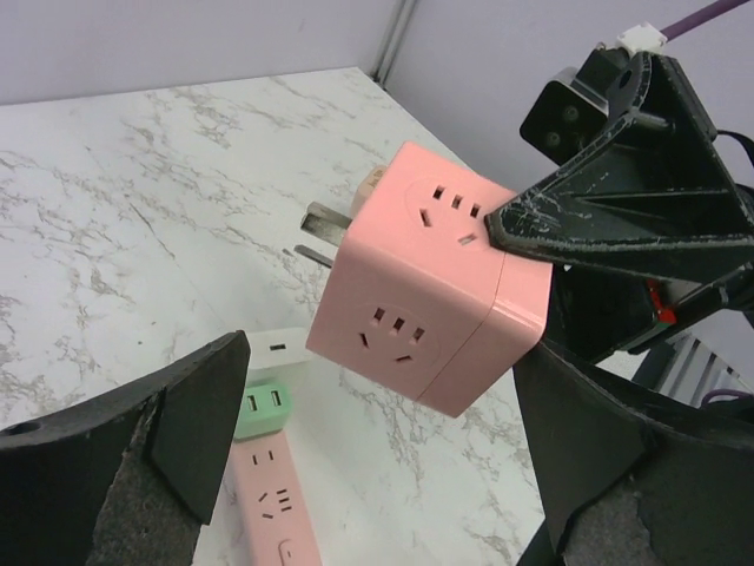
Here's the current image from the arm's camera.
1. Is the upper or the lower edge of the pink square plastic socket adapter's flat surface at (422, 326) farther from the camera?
Lower
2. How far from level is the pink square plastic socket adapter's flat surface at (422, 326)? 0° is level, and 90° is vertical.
89 degrees
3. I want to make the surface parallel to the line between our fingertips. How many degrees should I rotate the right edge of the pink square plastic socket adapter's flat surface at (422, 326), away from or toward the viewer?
Turn it 18 degrees away from the viewer
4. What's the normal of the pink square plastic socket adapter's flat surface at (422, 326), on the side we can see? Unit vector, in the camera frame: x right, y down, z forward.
[-0.32, 0.63, -0.71]
